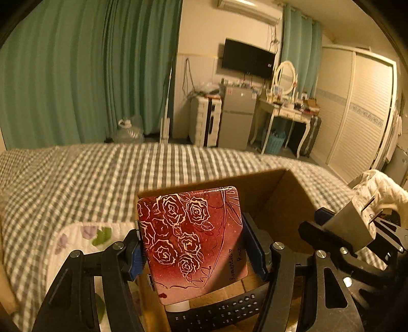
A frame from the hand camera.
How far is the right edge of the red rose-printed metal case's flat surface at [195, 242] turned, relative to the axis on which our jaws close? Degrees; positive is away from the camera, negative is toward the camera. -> 18
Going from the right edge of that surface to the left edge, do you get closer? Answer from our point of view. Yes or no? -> yes
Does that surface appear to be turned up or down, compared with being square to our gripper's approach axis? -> up
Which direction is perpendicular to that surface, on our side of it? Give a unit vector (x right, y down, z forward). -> [0.36, -0.26, -0.90]
